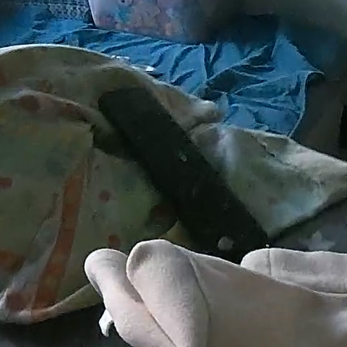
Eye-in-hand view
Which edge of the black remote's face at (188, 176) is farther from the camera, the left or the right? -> Right
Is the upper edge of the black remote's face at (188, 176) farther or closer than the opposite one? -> Farther
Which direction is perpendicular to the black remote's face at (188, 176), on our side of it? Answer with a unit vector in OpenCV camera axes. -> (0.13, -0.72, -0.68)
